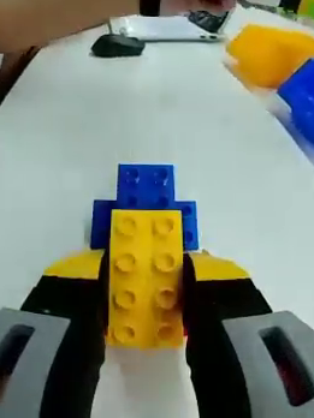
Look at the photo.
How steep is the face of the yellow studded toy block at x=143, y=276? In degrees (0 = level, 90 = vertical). 20°.
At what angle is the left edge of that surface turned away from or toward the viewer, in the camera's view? 0°.
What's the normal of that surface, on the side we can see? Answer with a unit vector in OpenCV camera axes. x=0.05, y=-0.29, z=-0.96
